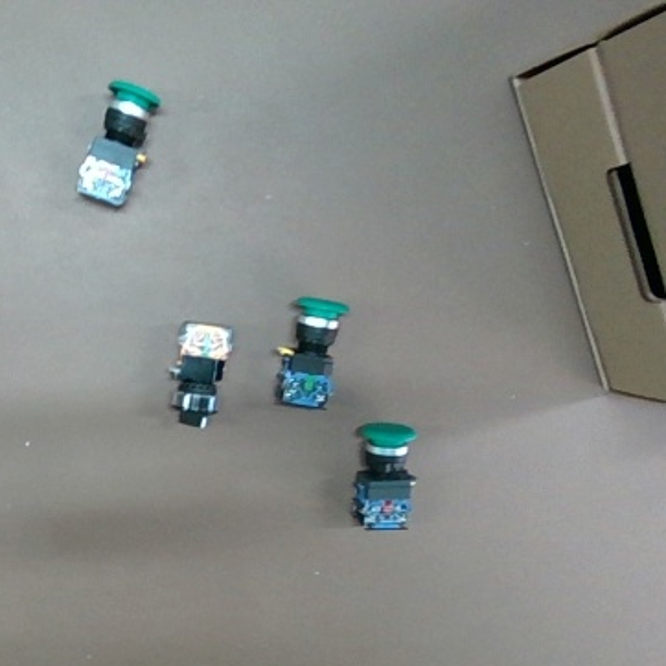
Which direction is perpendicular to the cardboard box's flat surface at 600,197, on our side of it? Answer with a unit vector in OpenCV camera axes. [-0.89, 0.37, -0.25]
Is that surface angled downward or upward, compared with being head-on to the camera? downward
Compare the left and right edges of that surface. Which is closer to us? the right edge
